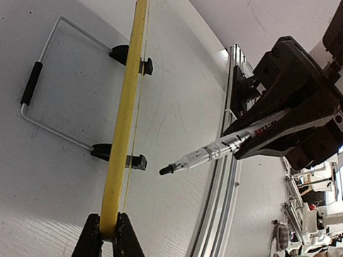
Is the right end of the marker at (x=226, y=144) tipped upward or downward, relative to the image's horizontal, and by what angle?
26° up
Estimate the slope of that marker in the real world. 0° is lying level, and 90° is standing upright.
22°
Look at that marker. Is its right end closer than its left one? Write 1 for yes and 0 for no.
0
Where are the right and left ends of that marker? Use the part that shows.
(x=290, y=109) and (x=160, y=174)
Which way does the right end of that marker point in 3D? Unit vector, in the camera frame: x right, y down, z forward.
(0.81, -0.27, 0.52)
